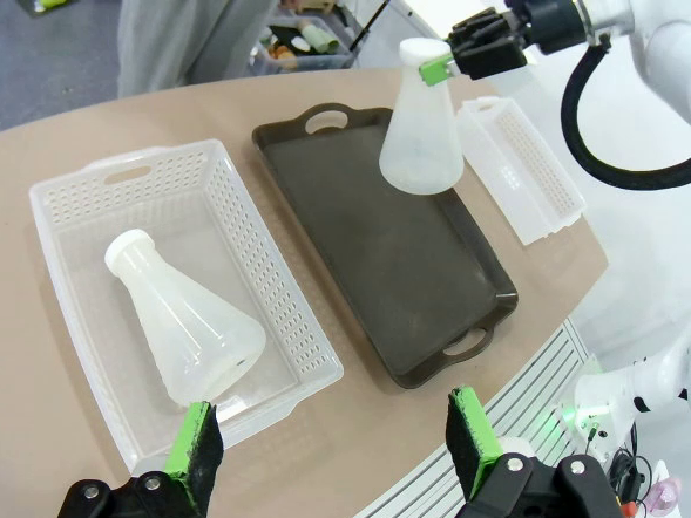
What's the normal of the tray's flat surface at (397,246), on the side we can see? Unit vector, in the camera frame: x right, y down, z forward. x=0.43, y=-0.43, z=-0.79
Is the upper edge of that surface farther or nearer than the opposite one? Farther.
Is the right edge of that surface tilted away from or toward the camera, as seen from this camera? Away.
